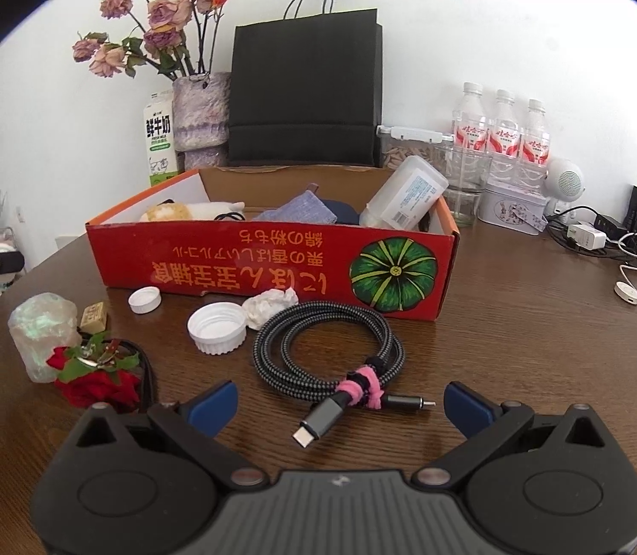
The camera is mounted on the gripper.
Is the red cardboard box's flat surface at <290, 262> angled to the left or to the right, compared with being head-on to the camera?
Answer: Left.
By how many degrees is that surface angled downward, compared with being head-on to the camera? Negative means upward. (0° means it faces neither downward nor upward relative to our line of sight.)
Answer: 31
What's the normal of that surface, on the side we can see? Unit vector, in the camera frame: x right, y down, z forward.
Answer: x=-0.20, y=0.53, z=-0.82
